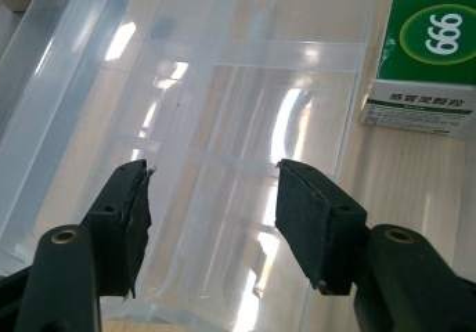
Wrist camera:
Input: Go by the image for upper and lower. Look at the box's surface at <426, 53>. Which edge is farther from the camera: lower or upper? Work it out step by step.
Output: Normal (right, down, forward): x=-0.18, y=-0.31, z=-0.93
Result: upper
